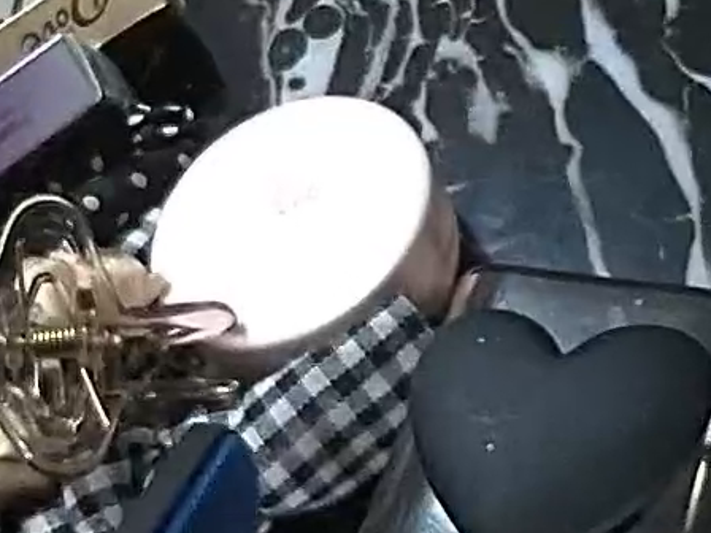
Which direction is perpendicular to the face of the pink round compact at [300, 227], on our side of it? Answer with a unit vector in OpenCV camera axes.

x=-0.36, y=-0.55, z=-0.76

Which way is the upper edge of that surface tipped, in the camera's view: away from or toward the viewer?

Away.

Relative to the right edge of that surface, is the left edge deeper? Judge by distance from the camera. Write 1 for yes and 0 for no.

1

